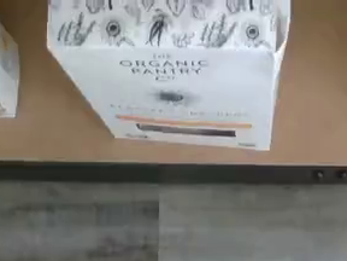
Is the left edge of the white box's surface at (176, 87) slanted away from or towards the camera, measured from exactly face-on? away
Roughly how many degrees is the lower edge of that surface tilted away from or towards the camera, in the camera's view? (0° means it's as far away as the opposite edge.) 70° away
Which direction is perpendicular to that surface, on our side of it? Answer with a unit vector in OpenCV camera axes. (-0.07, 0.96, -0.28)
